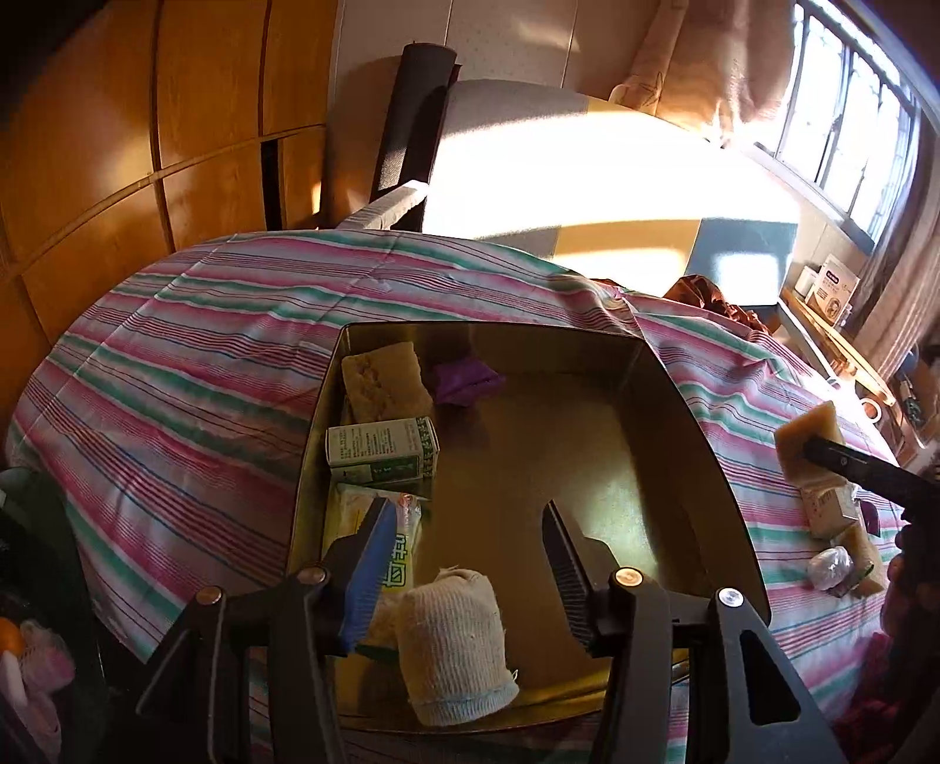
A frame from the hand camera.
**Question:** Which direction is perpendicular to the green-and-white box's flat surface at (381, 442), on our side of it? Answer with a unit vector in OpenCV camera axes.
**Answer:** (0.12, -0.73, -0.67)

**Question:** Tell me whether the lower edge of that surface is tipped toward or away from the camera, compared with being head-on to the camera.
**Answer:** Toward.

